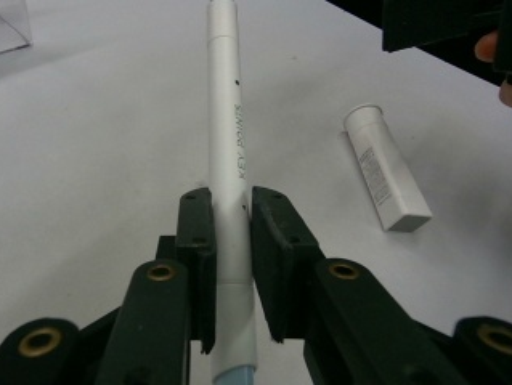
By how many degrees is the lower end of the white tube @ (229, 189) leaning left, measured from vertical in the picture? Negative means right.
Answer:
-3
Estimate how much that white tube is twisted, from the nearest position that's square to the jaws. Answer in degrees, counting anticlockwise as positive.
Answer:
2
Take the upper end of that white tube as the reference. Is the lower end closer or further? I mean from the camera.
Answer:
Closer.
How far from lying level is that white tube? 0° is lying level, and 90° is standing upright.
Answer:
19 degrees.
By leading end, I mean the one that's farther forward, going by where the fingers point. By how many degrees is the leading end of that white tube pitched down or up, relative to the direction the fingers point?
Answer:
Up by 53 degrees.
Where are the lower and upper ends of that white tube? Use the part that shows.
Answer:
(239, 377) and (219, 0)
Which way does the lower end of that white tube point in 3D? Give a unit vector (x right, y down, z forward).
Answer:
x=0.07, y=0.94, z=-0.33
